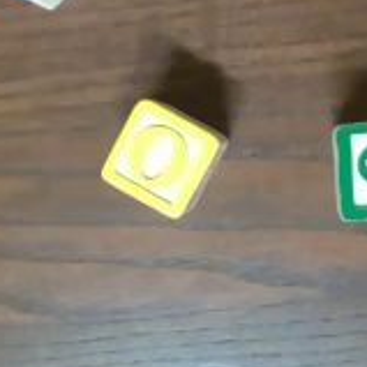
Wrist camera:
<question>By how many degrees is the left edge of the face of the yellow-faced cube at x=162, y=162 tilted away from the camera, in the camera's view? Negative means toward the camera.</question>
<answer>12</answer>
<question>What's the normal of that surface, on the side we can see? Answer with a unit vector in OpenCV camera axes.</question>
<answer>[-0.18, 0.08, -0.98]</answer>
